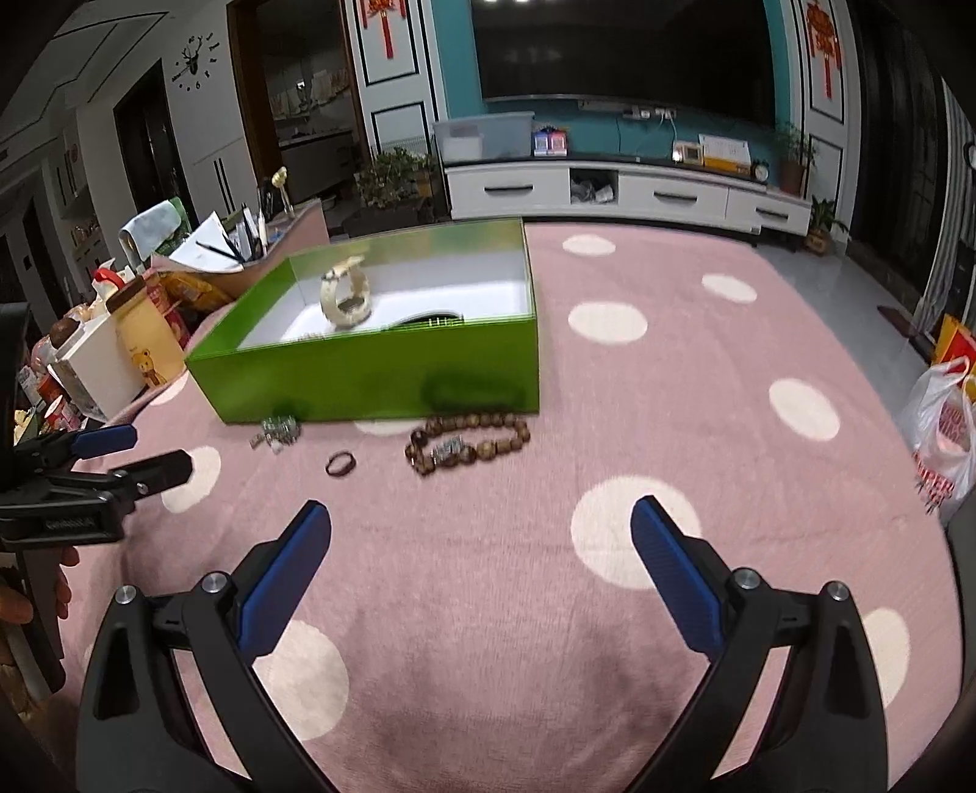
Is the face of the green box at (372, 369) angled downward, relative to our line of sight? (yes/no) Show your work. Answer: Normal (right, down, forward): [-0.04, 0.68, -0.73]
Result: yes
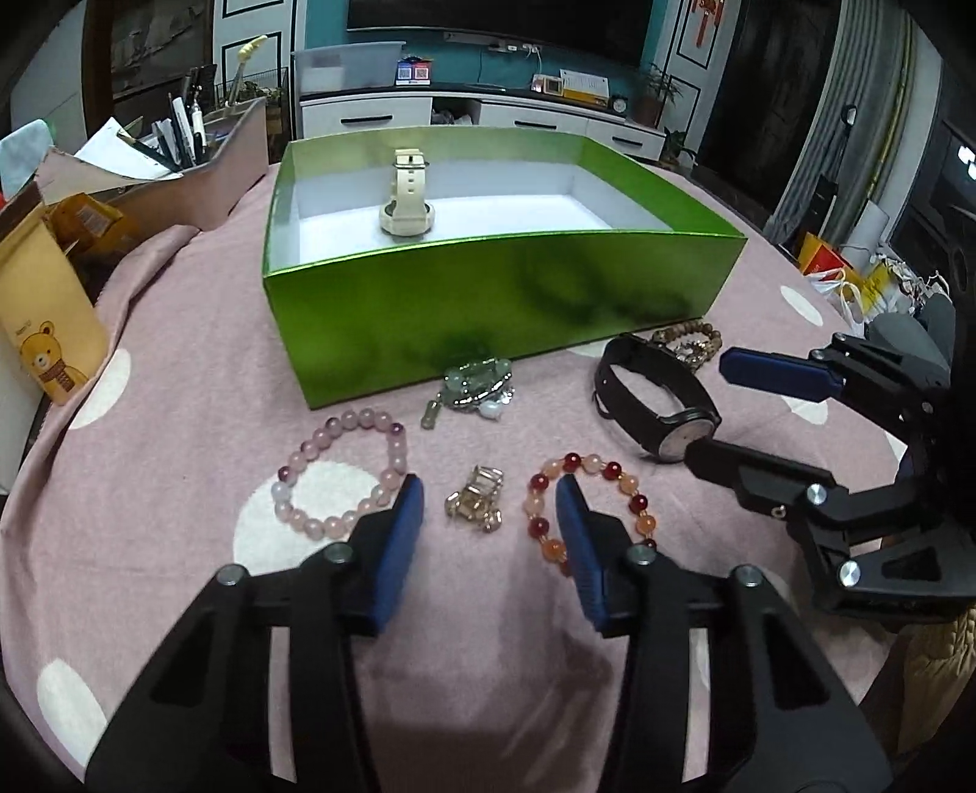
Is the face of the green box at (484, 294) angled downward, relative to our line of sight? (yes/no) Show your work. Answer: Normal (right, down, forward): [0.39, 0.76, -0.52]
Result: yes
